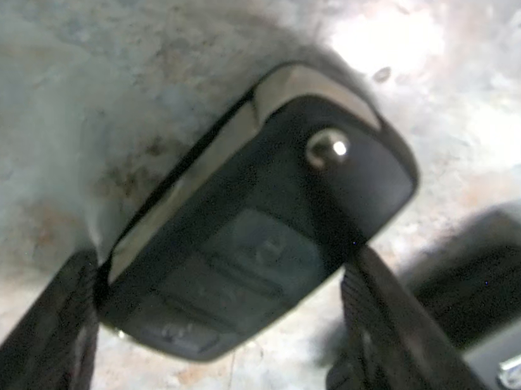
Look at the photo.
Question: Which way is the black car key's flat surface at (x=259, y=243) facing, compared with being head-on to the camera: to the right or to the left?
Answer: Right

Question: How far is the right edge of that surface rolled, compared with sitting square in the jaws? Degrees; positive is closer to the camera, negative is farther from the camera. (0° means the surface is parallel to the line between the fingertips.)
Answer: -2

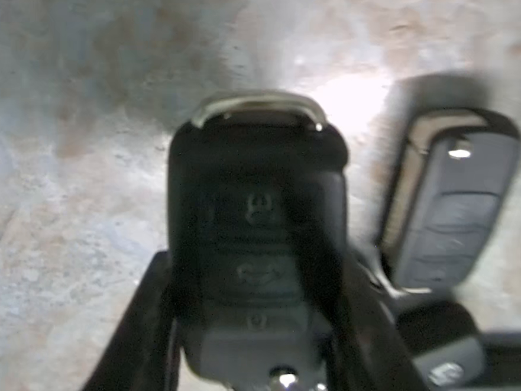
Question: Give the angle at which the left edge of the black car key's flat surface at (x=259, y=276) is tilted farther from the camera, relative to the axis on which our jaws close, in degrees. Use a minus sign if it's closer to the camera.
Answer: 3

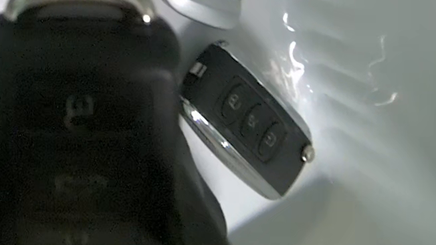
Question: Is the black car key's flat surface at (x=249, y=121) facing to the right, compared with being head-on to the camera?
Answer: Yes

